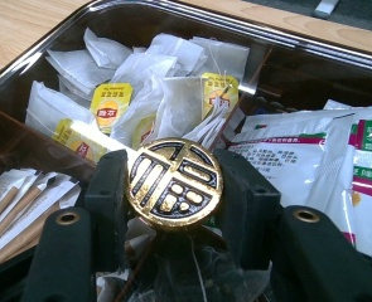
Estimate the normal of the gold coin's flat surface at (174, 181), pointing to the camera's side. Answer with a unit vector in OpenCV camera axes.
(0.06, -0.51, -0.86)

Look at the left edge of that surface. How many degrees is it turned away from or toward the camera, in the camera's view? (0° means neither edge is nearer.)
2 degrees toward

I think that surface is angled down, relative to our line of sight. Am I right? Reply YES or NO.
NO

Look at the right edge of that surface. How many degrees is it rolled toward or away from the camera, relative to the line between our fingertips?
4 degrees toward

